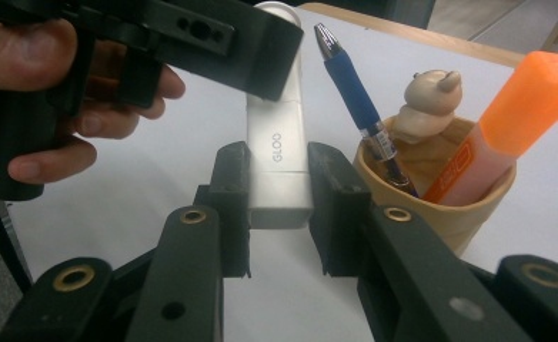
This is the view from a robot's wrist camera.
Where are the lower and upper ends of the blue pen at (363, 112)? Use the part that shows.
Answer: (406, 200) and (319, 23)
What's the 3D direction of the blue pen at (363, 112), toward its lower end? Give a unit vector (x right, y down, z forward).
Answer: x=0.49, y=0.81, z=0.31
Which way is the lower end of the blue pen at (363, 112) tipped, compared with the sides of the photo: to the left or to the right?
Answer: right
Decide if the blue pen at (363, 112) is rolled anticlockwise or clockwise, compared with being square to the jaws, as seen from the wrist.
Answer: anticlockwise
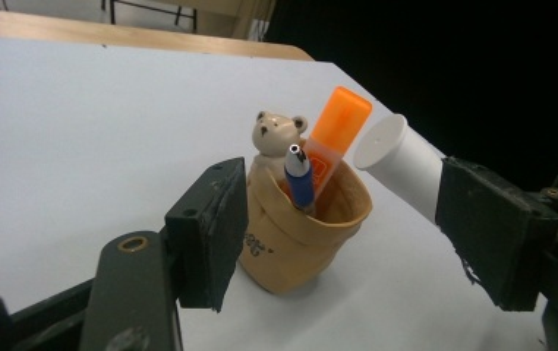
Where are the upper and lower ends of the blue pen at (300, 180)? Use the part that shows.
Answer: (293, 144) and (307, 215)
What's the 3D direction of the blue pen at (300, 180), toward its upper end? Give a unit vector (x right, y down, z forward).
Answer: x=-0.14, y=-0.44, z=-0.89
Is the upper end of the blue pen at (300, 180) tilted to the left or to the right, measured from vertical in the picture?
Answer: left
